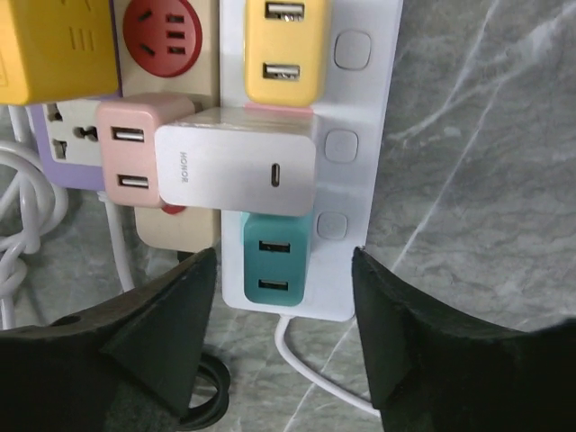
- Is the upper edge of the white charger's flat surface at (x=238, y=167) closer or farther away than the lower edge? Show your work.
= Normal (right, down, forward): (-0.12, 0.37, -0.92)
Result: closer
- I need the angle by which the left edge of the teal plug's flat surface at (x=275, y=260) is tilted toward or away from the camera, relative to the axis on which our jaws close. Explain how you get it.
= Normal (right, down, forward): (-0.11, 0.35, -0.93)
Line between the fingertips: (1.00, 0.00, -0.03)
Result: away by 5°
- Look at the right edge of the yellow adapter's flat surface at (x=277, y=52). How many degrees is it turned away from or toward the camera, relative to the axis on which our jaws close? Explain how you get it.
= Normal (right, down, forward): (-0.07, 0.35, -0.93)
Line between the fingertips: (1.00, 0.00, -0.03)
Result: toward by 2°
